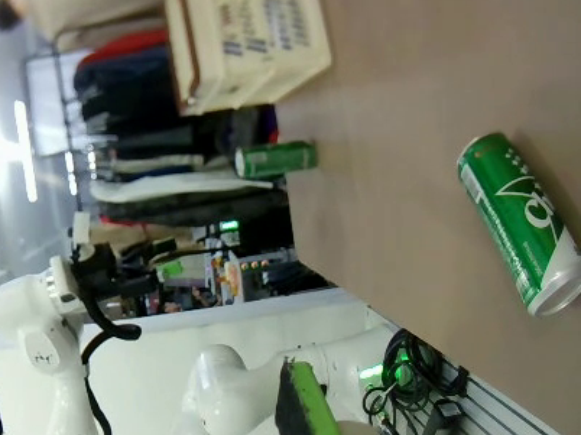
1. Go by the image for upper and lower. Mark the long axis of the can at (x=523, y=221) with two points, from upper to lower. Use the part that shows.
(x=475, y=139) and (x=564, y=306)
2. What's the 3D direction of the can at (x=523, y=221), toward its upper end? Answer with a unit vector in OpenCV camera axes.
x=-0.23, y=-0.76, z=0.60
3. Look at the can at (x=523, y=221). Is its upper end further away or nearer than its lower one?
further away
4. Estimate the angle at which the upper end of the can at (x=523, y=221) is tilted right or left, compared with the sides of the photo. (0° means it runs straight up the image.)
28° left
